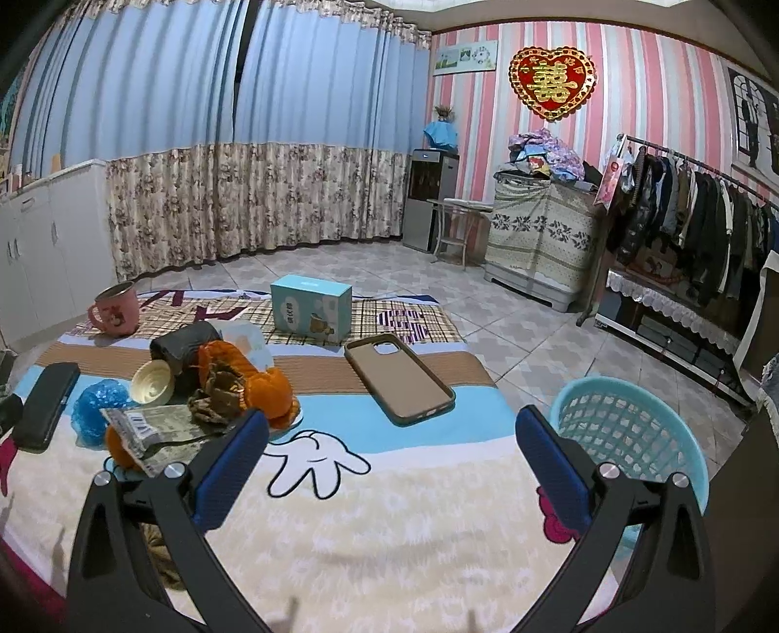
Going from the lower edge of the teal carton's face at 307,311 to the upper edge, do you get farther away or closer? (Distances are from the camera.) closer
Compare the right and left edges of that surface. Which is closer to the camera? right
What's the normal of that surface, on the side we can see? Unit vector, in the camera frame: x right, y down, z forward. (-0.26, 0.36, -0.89)
